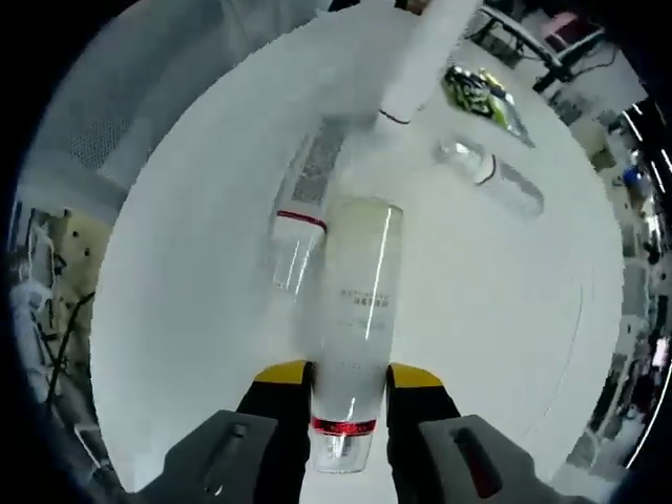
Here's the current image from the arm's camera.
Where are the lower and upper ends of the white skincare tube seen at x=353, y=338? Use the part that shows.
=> x=337, y=473 and x=367, y=199
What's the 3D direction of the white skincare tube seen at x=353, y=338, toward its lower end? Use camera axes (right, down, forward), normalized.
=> x=-0.11, y=0.97, z=-0.21
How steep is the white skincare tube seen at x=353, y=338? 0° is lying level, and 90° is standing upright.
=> 3 degrees
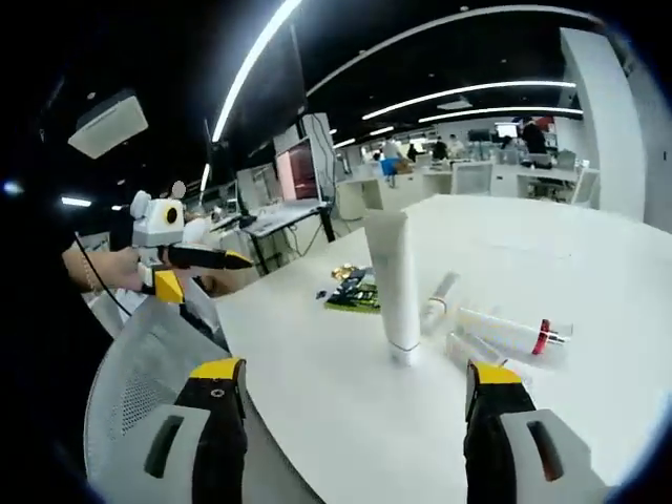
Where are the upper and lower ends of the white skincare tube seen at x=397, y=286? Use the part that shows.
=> x=381, y=208 and x=409, y=364
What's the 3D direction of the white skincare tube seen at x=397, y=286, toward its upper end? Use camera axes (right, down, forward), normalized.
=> x=-0.27, y=-0.92, z=-0.29
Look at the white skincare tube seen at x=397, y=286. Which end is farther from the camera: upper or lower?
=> the lower end
